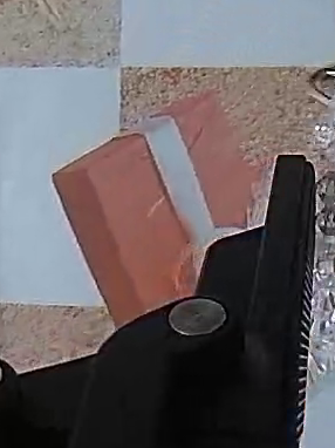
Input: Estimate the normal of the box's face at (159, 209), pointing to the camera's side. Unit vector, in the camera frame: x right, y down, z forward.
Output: (-0.01, -0.08, -1.00)
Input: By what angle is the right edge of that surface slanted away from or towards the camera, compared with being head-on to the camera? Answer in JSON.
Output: {"direction": "towards", "degrees": 1}
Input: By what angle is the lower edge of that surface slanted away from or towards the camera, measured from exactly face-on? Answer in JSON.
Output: {"direction": "towards", "degrees": 6}
